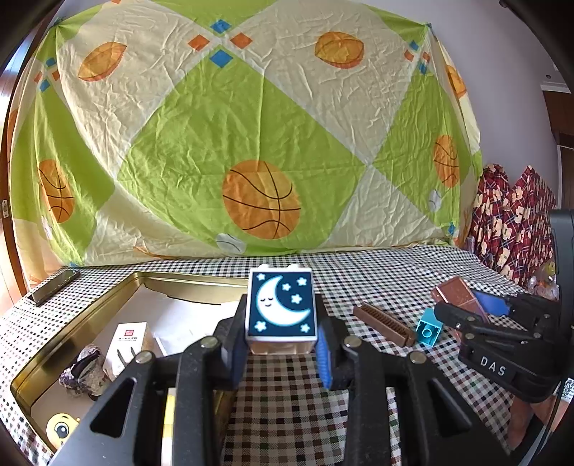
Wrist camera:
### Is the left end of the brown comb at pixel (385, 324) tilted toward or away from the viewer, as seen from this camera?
away

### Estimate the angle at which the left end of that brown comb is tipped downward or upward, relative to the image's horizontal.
up by 34°

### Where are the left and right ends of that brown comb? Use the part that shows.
(355, 305) and (414, 344)

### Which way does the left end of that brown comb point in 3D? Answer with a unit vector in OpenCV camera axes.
(-0.47, -0.22, 0.86)

